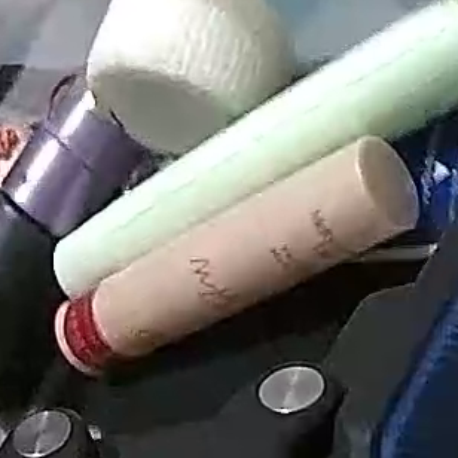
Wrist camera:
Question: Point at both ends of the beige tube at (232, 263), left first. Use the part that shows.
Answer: (62, 354) and (407, 169)

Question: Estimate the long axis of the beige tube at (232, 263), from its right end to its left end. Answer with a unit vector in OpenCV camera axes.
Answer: (-0.69, 0.38, 0.61)

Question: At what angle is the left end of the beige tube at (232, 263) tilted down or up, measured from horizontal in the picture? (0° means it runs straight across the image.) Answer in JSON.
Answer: {"direction": "down", "degrees": 28}

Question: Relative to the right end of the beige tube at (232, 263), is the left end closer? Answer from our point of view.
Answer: no

